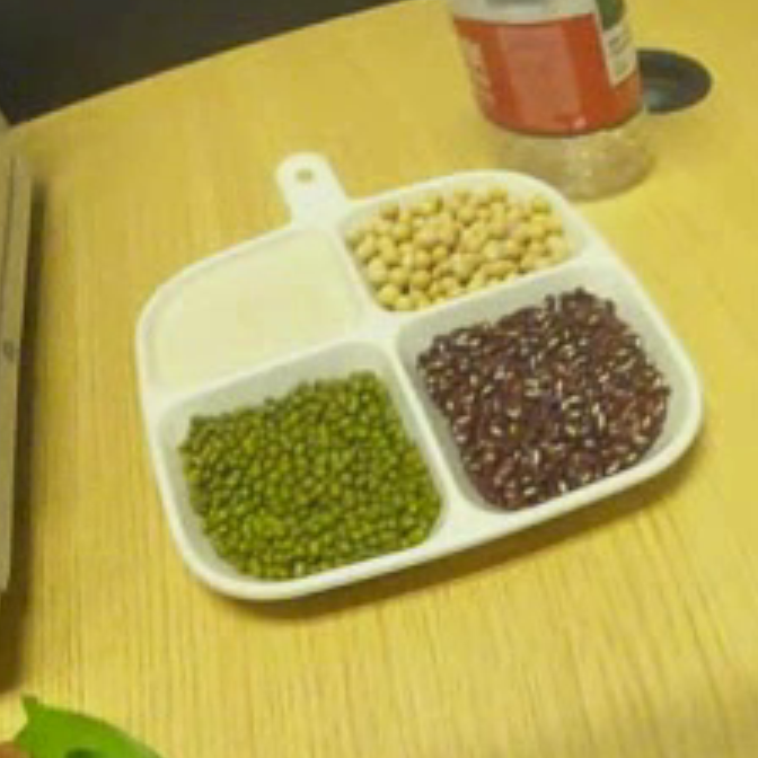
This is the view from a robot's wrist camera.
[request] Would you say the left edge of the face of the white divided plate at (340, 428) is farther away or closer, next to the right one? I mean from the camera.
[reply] farther away
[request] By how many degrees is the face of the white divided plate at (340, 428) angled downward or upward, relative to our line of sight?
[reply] 40° up
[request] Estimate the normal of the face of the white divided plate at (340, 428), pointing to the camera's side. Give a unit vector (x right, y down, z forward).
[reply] [-0.29, -0.65, -0.70]
